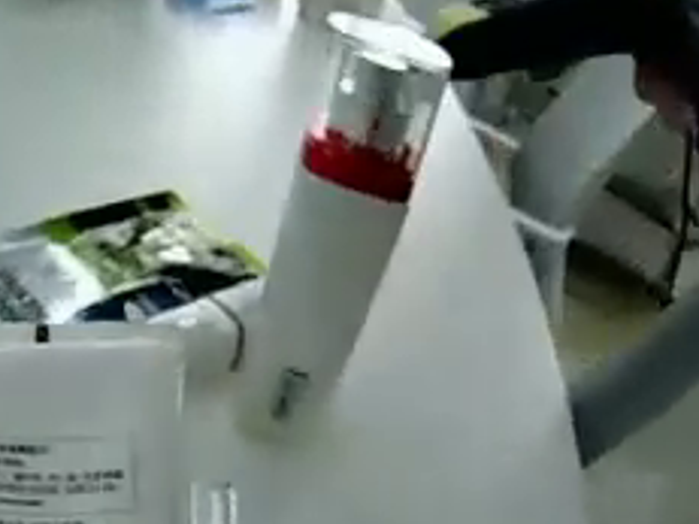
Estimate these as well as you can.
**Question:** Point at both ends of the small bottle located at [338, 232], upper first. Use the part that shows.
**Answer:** [397, 25] and [258, 437]

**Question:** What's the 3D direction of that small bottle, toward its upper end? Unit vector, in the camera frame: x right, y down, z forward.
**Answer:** (0.35, -0.84, -0.43)

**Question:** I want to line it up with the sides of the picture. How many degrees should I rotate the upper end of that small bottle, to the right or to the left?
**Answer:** turn it left by 19°

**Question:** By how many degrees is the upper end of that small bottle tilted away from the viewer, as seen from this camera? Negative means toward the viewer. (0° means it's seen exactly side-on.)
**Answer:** -26

